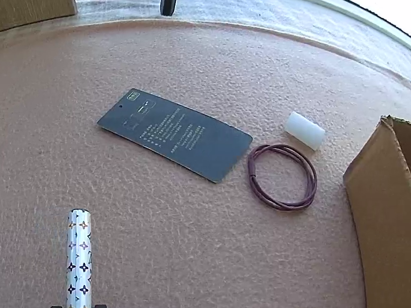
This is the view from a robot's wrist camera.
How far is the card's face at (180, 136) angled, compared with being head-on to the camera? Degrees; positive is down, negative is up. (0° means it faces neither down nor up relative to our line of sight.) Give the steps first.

Normal (right, down, forward): (0.14, -0.61, -0.78)
Result: -41

